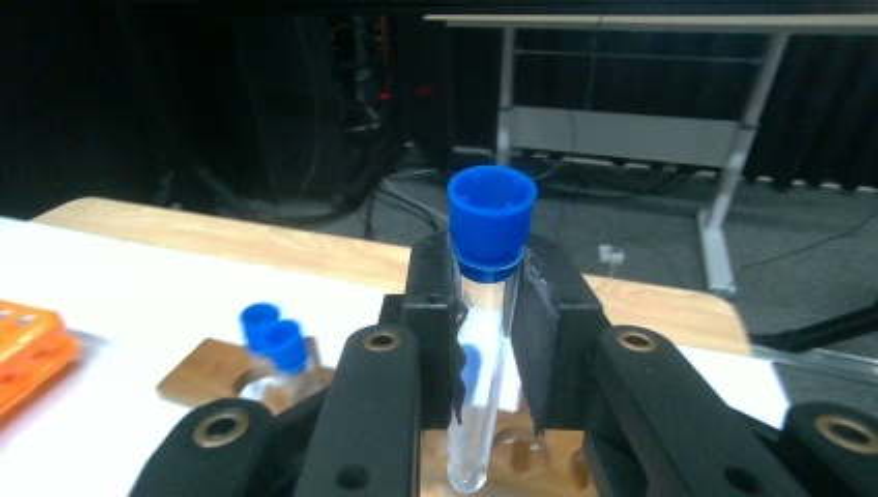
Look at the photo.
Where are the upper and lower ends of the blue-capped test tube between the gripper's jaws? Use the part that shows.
(495, 166) and (471, 493)

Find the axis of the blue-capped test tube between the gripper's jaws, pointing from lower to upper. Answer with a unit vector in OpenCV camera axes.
[0.00, -0.82, -0.57]

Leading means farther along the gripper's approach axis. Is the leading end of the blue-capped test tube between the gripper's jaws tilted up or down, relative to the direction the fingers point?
down

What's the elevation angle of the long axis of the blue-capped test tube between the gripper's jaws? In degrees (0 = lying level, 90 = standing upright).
88 deg

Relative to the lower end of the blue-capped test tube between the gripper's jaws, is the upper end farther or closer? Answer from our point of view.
closer

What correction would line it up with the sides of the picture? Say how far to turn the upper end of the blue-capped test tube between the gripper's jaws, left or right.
turn it left by 4 deg

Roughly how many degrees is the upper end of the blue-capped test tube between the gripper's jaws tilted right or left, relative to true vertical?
right by 1 deg

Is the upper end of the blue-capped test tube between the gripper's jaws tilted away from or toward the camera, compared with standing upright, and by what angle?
toward by 2 deg

